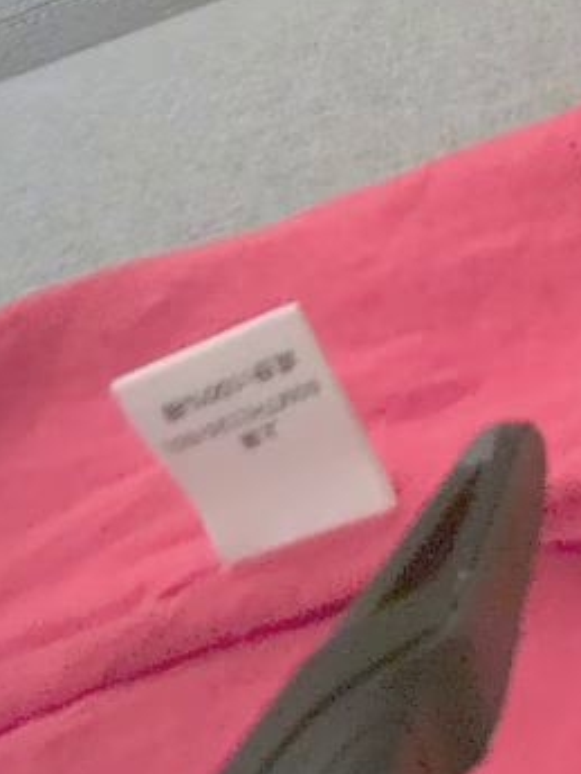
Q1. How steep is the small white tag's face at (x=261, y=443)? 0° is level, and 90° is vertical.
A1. 73 degrees

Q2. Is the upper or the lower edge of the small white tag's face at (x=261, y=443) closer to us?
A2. the upper edge

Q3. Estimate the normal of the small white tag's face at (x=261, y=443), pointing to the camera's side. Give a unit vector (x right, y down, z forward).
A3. x=-0.09, y=0.52, z=-0.85

